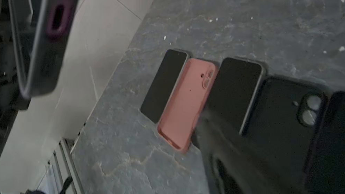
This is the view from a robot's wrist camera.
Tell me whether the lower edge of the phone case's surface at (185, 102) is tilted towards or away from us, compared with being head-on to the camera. Towards
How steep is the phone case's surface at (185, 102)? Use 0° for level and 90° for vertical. 0°
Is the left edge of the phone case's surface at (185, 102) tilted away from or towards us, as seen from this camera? Away
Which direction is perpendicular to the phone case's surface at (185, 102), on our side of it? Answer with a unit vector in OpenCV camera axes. x=-0.64, y=-0.41, z=-0.65
